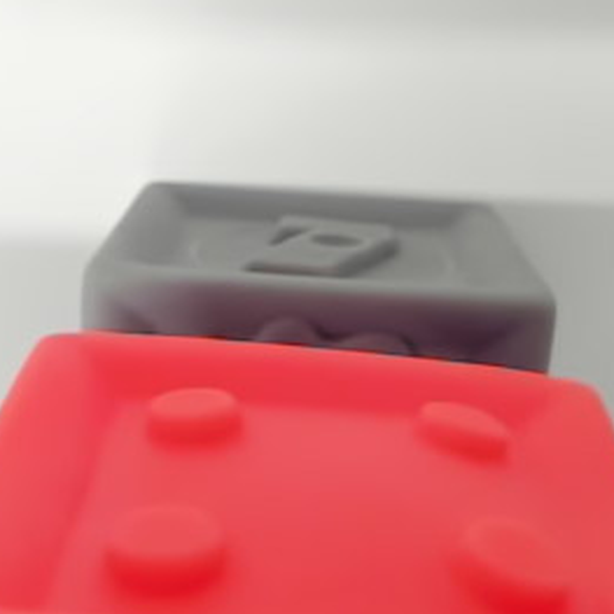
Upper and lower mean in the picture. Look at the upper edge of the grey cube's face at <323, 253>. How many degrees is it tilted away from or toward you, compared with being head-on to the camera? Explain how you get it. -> Normal (right, down, forward): (0.10, -0.95, -0.29)
Result: 76 degrees away.
